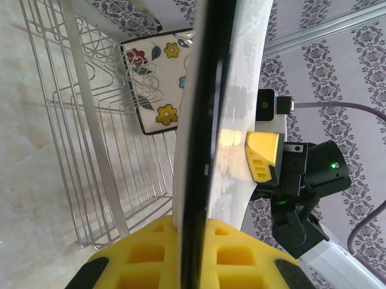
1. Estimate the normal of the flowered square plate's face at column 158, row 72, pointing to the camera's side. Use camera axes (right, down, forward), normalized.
[0.17, -0.05, -0.98]
